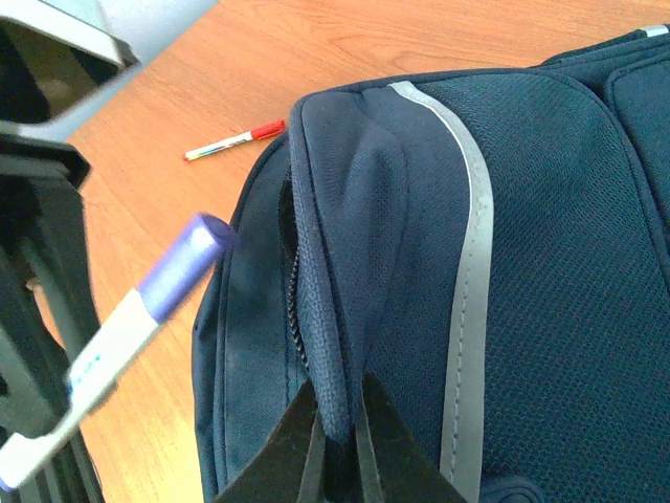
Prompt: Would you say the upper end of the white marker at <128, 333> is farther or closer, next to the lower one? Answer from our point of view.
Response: Closer

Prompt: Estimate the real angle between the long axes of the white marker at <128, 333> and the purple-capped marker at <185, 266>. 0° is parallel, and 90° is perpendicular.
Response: 3 deg

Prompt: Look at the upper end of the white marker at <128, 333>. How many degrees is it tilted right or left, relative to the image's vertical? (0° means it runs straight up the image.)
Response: Right by 38 deg

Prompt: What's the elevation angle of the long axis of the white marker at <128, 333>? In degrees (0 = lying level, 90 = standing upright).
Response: 17 deg

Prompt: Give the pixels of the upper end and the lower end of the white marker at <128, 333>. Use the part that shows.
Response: <217, 217> and <6, 491>

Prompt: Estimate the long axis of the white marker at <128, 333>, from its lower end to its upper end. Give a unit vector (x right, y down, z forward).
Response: (0.65, -0.71, -0.27)

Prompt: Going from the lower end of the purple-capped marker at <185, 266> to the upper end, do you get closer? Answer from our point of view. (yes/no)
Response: Yes

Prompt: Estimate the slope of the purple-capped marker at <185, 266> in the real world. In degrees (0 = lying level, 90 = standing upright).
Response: 19 deg

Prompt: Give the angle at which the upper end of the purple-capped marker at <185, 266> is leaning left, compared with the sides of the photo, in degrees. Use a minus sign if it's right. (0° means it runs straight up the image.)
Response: -38

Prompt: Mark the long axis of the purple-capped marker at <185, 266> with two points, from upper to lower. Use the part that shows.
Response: <221, 220> and <147, 315>

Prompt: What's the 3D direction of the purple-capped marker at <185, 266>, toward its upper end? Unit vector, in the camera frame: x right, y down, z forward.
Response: (0.65, -0.70, -0.31)

